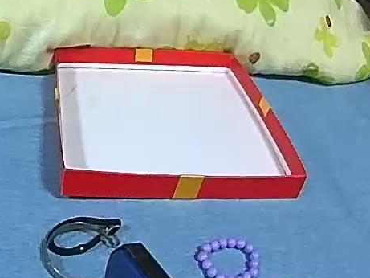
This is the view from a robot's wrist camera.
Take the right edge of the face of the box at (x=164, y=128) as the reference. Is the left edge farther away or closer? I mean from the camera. closer
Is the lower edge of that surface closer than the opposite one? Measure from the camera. yes
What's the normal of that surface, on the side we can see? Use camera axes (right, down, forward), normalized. x=0.20, y=-0.80, z=-0.56
